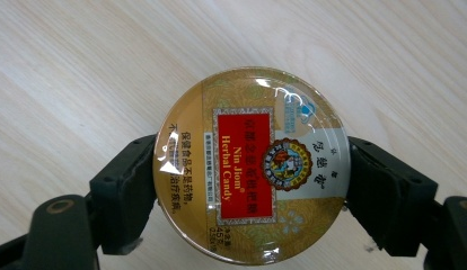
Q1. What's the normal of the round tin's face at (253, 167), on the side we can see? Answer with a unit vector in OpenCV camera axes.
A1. (0.10, 0.04, -0.99)

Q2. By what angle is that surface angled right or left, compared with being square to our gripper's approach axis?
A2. Right by 4°

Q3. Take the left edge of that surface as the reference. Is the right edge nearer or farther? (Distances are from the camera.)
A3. Farther

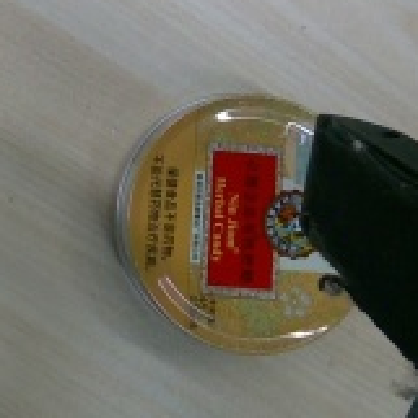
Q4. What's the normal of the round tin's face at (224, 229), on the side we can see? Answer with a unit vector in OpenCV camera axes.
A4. (0.36, 0.07, -0.93)

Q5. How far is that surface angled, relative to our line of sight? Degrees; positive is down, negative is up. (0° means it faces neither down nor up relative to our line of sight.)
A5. 6

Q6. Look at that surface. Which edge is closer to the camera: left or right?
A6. The left edge

